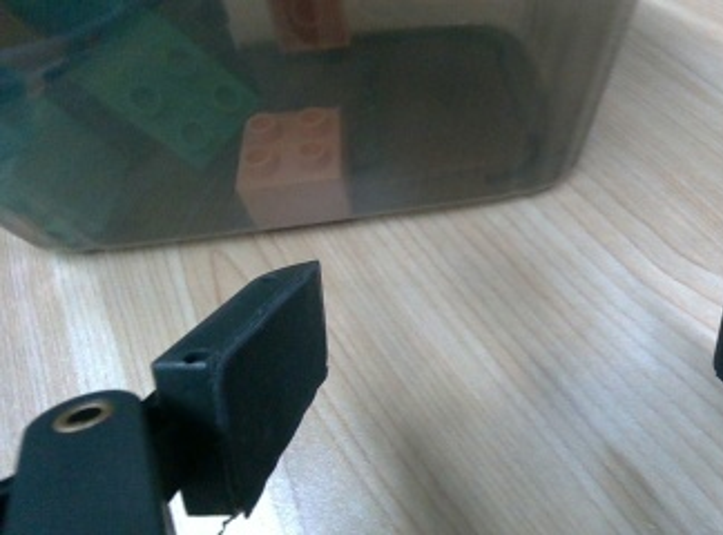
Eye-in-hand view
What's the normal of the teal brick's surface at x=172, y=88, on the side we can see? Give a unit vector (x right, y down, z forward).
x=0.04, y=0.81, z=-0.58
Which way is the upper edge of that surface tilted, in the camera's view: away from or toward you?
Toward me
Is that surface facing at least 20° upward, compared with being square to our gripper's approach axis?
Nope
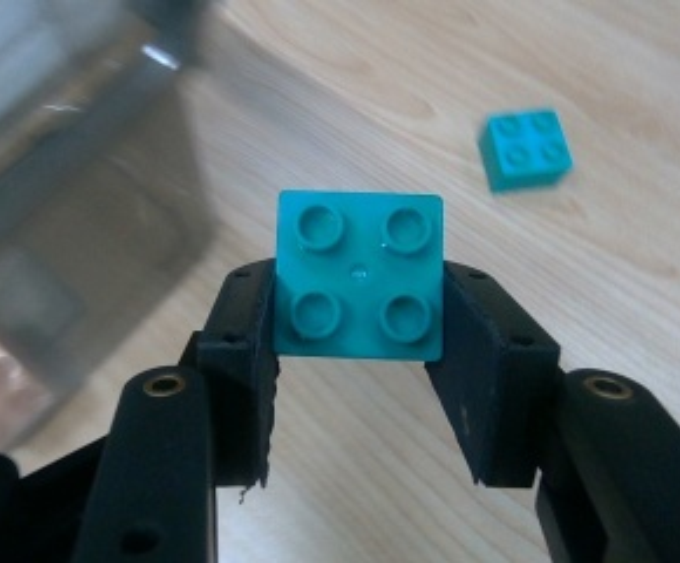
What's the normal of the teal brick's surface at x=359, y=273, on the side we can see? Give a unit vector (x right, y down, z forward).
x=0.02, y=-0.06, z=-1.00
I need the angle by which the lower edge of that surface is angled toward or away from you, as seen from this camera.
5° toward me
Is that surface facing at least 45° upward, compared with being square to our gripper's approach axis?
Nope
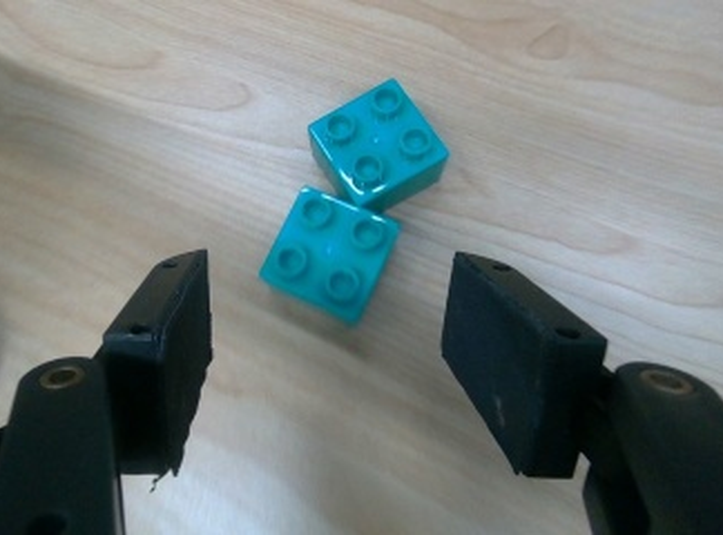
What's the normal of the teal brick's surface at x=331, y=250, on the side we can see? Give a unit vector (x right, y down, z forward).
x=0.03, y=-0.24, z=-0.97
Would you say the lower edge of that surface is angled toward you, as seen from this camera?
Yep
